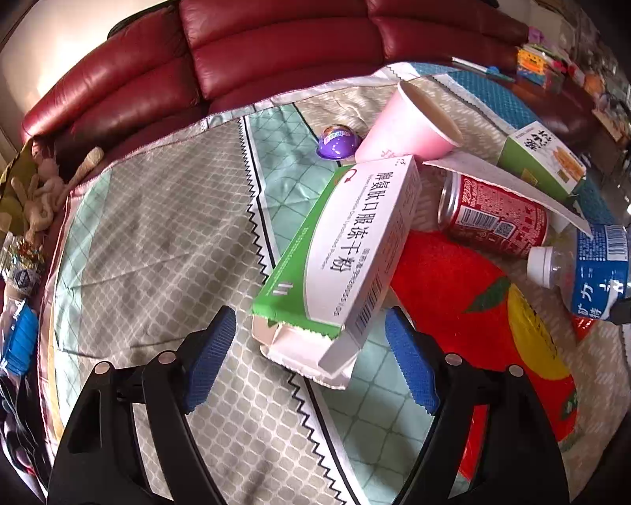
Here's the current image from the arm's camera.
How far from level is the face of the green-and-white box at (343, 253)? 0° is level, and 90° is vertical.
25°
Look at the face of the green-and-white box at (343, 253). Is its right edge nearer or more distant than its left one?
Nearer
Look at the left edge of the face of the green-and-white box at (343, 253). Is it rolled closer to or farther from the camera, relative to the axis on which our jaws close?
Farther
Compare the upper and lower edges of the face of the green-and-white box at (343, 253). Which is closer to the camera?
Lower
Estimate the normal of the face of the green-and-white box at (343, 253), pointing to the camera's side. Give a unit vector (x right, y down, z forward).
[-0.47, -0.64, -0.60]
